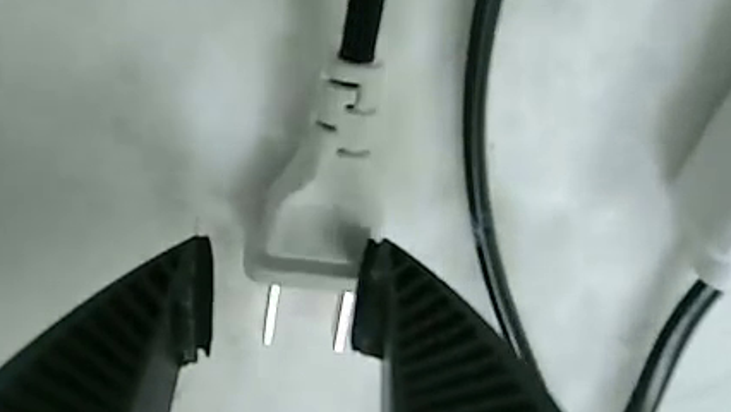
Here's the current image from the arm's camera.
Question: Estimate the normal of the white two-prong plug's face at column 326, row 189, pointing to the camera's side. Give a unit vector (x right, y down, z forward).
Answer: x=0.13, y=0.47, z=-0.87

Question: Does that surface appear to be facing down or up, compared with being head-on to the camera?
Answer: Down

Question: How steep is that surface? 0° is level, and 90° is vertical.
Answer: 2 degrees

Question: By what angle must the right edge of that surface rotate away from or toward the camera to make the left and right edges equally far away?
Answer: Turn it toward the camera by 6 degrees

